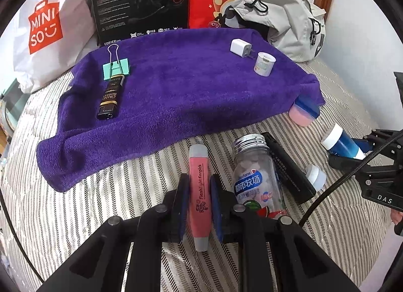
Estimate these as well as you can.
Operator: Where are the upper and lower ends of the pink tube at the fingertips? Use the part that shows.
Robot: [197, 144] and [201, 251]
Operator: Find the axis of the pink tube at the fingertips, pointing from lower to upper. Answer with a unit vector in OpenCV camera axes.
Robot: [-0.04, -0.90, 0.43]
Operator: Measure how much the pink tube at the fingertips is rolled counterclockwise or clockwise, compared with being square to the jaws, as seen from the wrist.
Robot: 3° CCW.
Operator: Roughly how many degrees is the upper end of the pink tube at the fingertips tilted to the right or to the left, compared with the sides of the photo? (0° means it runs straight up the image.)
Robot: 2° left.
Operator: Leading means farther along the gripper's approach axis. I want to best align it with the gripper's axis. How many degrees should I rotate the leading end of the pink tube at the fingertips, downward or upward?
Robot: Turn it 46° down.
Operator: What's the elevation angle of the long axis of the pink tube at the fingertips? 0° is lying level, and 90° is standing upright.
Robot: 5°.
